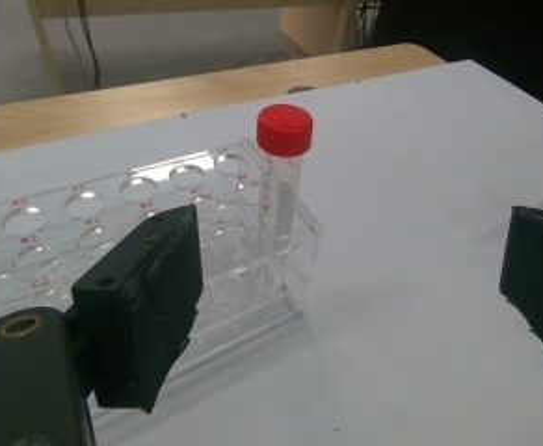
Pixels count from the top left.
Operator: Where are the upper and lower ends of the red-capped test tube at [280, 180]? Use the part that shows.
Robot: [289, 104] and [271, 254]
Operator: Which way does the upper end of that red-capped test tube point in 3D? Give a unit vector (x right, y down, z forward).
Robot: x=0.07, y=-0.64, z=-0.76
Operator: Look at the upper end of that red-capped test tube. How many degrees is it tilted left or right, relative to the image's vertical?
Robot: Right by 7 degrees.
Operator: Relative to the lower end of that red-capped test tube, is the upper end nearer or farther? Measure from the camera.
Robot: Nearer.
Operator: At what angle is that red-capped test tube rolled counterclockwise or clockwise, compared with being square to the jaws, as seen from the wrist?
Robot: Clockwise by 10 degrees.
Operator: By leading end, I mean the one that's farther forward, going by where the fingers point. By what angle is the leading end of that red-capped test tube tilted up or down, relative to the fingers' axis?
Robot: Down by 58 degrees.
